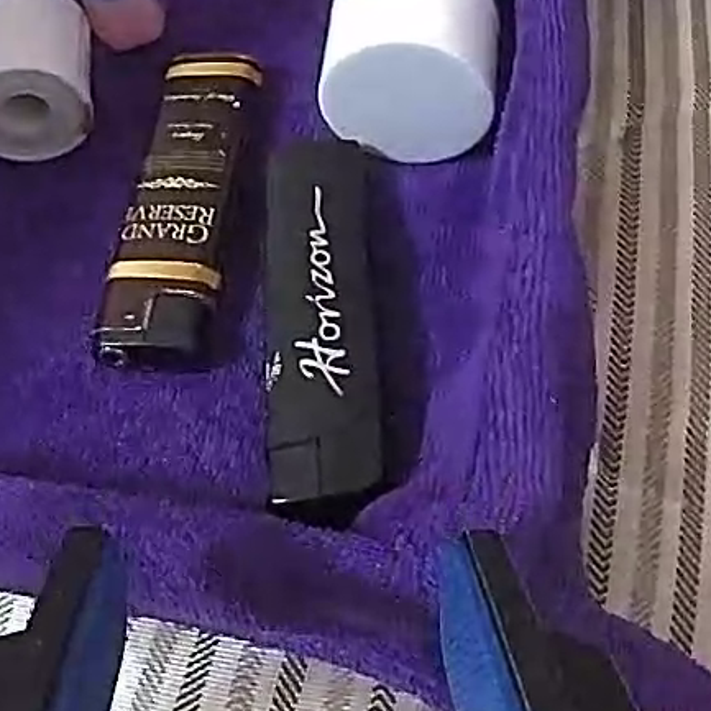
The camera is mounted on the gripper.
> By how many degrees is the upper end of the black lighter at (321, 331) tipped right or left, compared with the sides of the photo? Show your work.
Ends: upper (310, 138); lower (330, 525)
Result: left by 3 degrees
